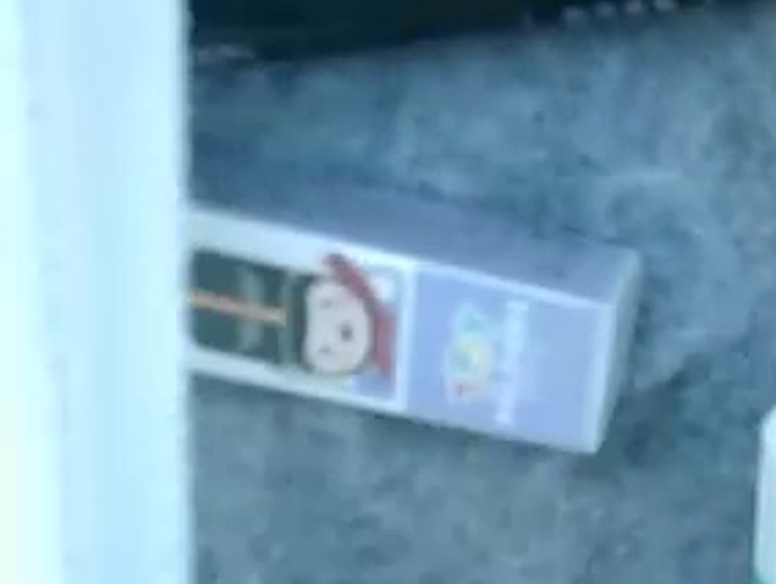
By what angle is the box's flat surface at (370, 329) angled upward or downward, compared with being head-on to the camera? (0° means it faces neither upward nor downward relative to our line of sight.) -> Down by 28°
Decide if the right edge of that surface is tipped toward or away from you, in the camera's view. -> Toward
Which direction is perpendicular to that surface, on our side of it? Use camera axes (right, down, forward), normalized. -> [-0.35, 0.41, -0.84]
